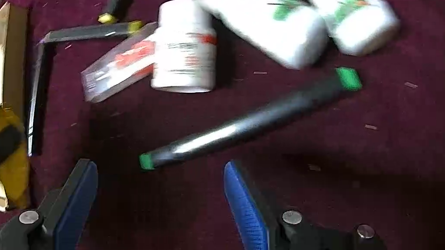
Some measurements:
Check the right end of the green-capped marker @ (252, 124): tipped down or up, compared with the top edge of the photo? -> Up.
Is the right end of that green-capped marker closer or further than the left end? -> Closer.
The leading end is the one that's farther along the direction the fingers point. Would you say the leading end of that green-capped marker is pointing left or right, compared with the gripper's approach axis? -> Left.
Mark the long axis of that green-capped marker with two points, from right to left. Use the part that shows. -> (359, 75) and (140, 166)
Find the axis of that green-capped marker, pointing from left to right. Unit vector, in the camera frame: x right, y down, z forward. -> [0.86, -0.35, -0.36]
